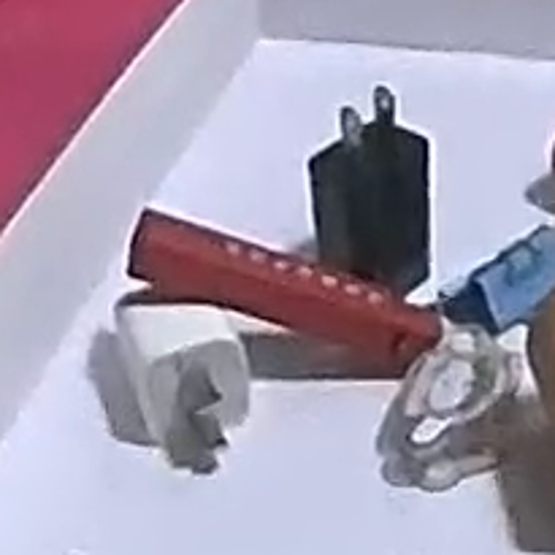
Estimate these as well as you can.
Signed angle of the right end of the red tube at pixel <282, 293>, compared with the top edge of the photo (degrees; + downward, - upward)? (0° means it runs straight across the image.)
19
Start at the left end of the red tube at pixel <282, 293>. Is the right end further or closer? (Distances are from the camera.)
further
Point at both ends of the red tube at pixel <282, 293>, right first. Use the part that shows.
<436, 344> and <128, 241>
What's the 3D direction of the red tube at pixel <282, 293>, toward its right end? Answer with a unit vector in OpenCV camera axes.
(0.93, 0.31, 0.20)
